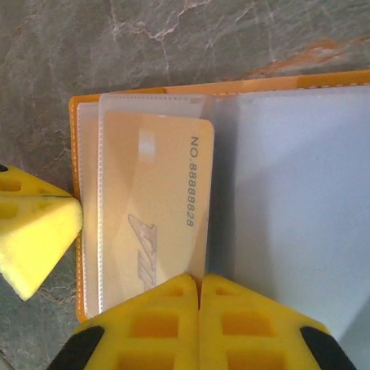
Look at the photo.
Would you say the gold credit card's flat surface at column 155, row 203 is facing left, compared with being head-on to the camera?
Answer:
Yep
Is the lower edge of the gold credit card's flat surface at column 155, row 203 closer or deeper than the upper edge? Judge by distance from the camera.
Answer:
Deeper
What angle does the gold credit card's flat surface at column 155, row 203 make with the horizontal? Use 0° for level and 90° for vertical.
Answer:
7°
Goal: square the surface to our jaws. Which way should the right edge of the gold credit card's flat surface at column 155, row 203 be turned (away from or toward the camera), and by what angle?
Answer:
Turn it away from the camera by 43°
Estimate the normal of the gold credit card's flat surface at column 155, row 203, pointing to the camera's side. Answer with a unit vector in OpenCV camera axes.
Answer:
(-0.72, 0.14, -0.68)
